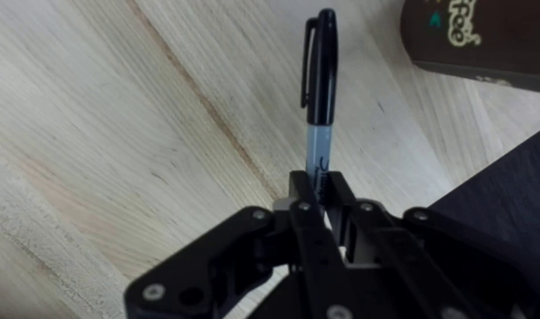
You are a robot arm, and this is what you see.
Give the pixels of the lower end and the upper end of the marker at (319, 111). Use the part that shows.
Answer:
(317, 206) and (321, 9)
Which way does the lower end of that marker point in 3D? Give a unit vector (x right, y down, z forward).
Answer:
x=0.03, y=0.94, z=0.33
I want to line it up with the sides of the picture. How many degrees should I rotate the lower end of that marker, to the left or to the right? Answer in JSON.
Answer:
{"turn": "right", "degrees": 1}
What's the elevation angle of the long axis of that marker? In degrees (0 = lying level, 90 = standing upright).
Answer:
4°
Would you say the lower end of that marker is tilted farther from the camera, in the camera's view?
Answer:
yep
